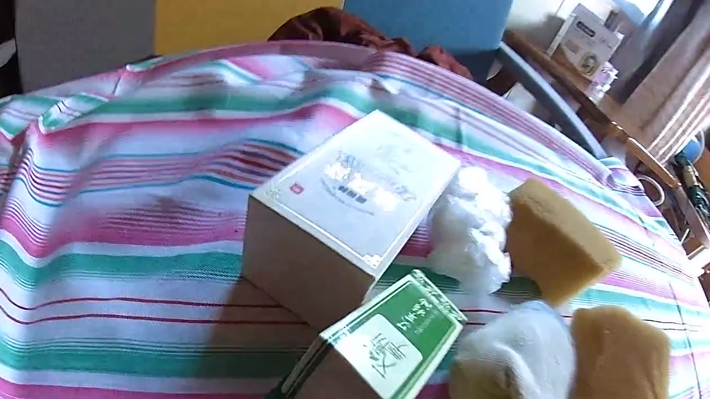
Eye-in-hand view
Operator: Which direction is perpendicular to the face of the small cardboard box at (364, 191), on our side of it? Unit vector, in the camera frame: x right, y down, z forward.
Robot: [0.30, -0.68, -0.67]
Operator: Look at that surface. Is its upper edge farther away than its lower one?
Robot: Yes
